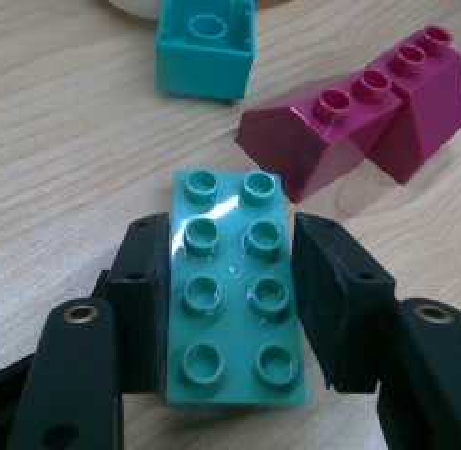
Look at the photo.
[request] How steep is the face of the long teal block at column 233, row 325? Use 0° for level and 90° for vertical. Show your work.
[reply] Normal (right, down, forward): x=0.15, y=-0.55, z=-0.82
Up: x=0.18, y=-0.50, z=-0.85
Result: 3 degrees.
